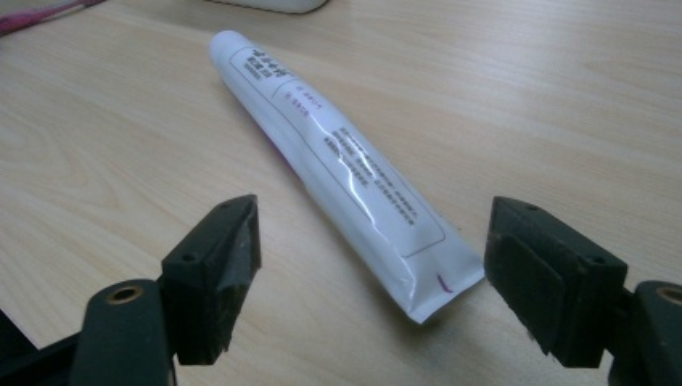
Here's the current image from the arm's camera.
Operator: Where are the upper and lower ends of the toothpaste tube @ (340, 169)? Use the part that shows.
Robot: (218, 33) and (456, 299)
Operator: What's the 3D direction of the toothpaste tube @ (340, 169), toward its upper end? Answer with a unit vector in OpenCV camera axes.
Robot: [-0.57, -0.67, 0.48]
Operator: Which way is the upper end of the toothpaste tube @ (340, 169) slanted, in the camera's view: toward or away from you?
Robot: Away
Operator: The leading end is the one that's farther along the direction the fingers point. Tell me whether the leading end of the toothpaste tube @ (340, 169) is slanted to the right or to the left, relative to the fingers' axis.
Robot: Left
